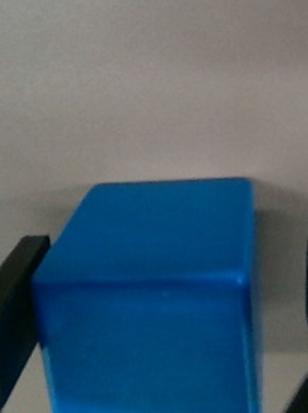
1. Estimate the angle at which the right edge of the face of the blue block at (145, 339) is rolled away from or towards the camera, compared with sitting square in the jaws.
towards by 2 degrees
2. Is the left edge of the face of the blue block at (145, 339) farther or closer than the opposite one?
farther
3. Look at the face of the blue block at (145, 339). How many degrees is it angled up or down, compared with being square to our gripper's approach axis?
down by 5 degrees
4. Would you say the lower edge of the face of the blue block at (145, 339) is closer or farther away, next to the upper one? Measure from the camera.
farther away
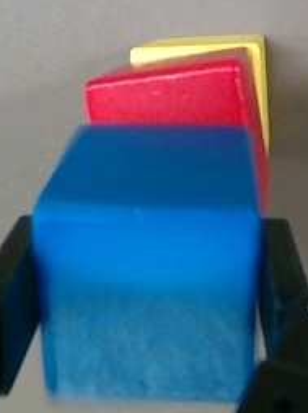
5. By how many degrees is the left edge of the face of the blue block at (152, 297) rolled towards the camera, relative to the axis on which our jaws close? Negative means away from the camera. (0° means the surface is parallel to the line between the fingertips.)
-3
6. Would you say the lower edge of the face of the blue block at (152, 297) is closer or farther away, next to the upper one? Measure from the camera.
farther away
